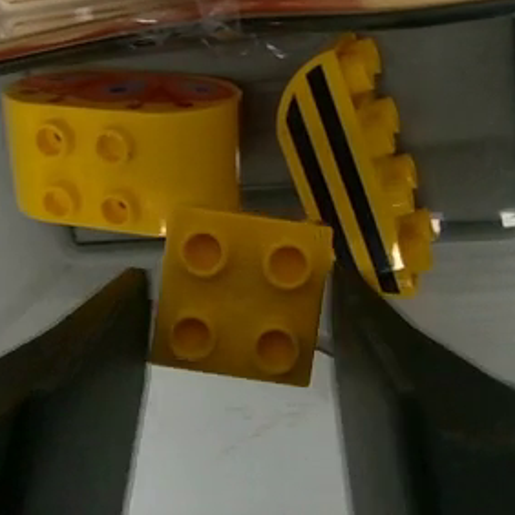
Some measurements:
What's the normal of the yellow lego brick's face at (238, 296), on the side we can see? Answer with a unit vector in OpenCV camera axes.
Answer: x=-0.04, y=0.11, z=-0.99
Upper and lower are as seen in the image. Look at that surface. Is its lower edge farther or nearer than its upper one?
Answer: farther
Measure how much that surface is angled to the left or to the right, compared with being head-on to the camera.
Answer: left by 4 deg
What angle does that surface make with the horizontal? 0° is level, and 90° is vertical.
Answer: 25 deg
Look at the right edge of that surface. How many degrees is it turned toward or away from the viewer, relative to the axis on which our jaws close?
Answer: toward by 1 deg
